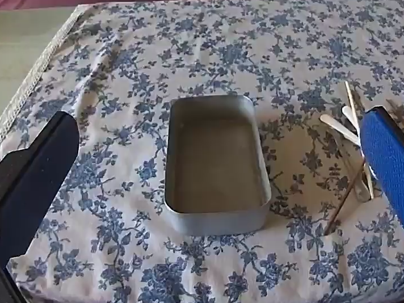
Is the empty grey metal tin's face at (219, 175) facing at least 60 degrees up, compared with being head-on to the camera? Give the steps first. Normal (right, down, forward): x=-0.07, y=-0.65, z=-0.75
Result: No
